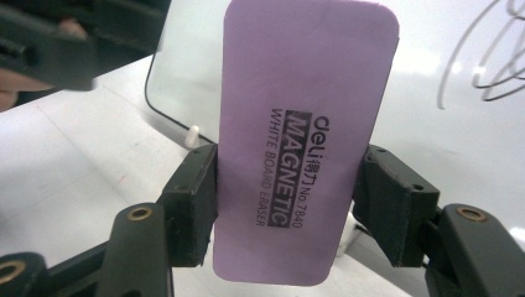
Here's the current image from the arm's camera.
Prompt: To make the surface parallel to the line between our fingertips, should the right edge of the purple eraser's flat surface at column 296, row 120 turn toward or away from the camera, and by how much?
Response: turn it away from the camera by 5°

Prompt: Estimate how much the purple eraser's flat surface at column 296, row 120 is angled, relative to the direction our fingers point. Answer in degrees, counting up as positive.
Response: 0

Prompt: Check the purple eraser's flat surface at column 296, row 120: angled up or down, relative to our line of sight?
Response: down

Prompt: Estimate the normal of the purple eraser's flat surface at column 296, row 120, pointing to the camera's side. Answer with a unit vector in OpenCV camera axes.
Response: [-0.09, 0.31, -0.95]

